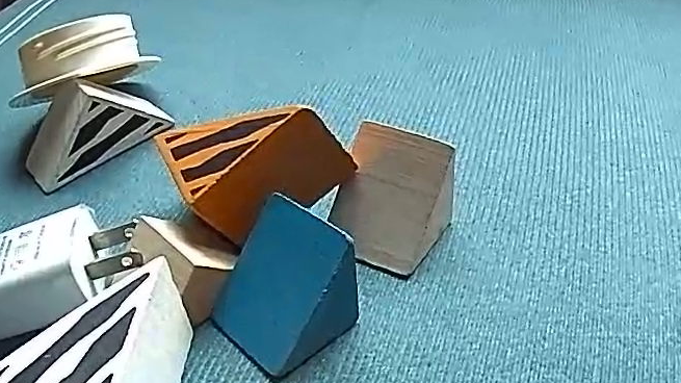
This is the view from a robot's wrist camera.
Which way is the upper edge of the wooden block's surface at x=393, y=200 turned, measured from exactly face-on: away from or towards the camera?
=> Away.
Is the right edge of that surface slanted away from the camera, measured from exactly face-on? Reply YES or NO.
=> NO
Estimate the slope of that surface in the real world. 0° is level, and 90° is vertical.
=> 44 degrees.
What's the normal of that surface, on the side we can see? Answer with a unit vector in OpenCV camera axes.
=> x=-0.40, y=-0.16, z=-0.90
